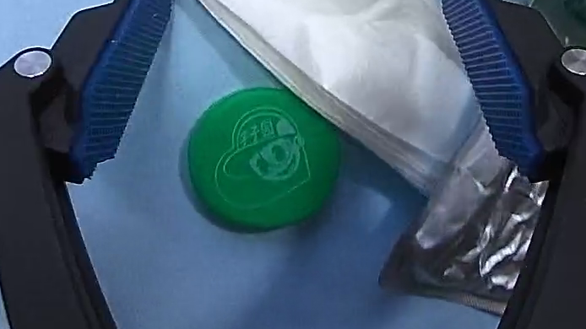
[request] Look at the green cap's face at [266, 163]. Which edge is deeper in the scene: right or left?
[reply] The right edge.
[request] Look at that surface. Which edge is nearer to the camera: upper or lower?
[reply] The upper edge.
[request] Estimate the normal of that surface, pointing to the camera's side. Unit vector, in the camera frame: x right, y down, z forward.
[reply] (0.28, 0.16, -0.95)
